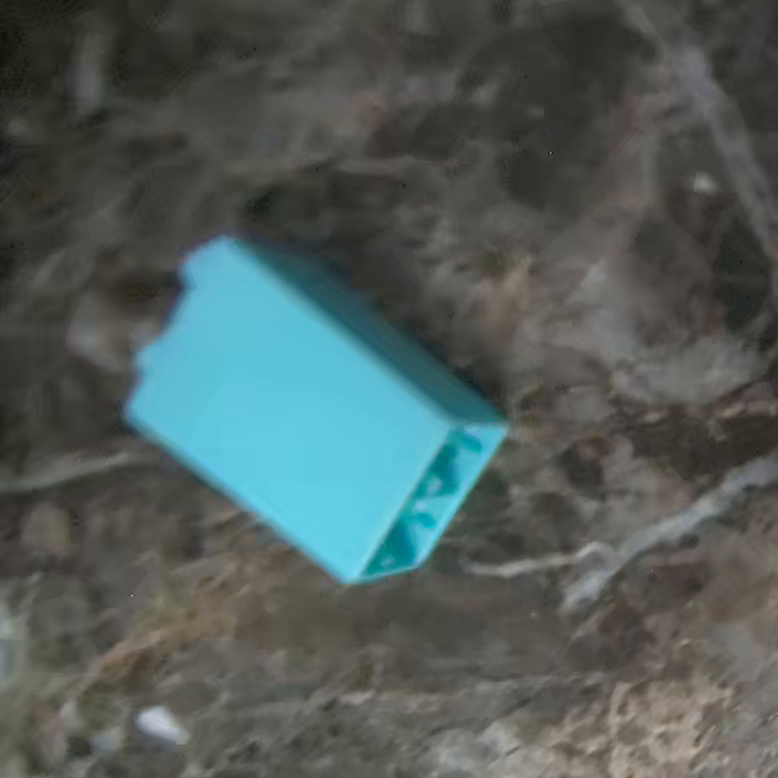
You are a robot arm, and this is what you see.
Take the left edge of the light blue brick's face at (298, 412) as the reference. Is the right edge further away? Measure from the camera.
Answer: no
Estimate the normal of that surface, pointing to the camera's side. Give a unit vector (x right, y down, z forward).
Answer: (-0.62, 0.03, -0.78)
